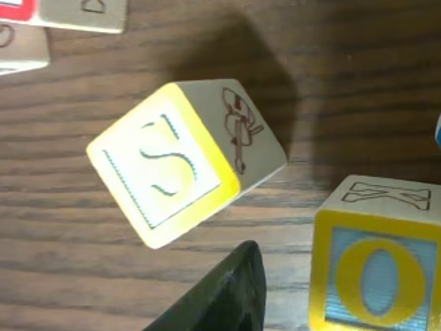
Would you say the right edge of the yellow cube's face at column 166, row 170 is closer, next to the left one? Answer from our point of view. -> yep
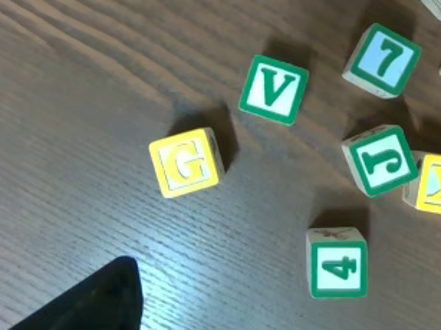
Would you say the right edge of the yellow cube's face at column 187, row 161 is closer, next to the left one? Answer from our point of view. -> yep
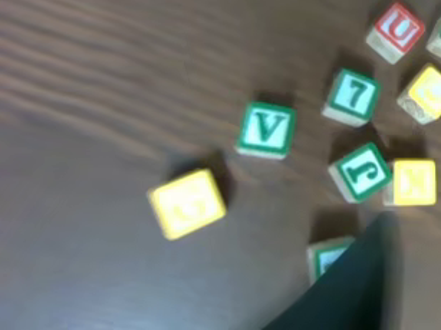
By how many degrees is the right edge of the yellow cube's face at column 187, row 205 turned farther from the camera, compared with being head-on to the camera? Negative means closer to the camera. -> -6
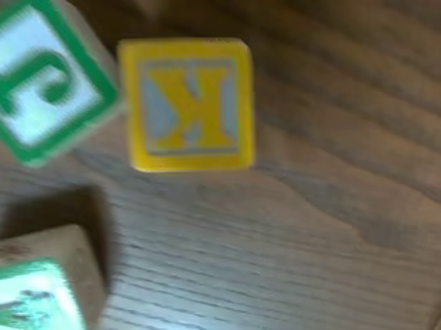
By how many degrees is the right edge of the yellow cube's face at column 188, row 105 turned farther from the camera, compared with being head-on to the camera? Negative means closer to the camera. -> 0
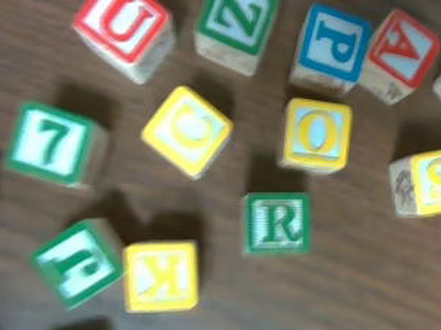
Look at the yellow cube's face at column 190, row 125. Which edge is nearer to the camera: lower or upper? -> lower
